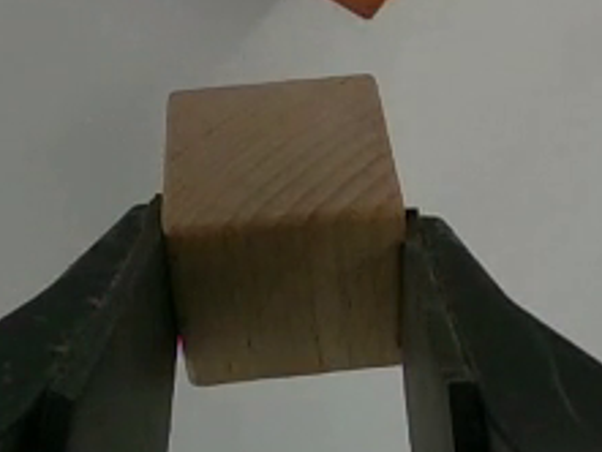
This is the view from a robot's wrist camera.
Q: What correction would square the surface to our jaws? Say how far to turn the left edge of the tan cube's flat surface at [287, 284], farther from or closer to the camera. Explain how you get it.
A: Normal (right, down, forward): [0.06, 0.59, -0.81]
Line between the fingertips: [1.00, -0.01, -0.03]
Result: turn it farther from the camera by 5 degrees
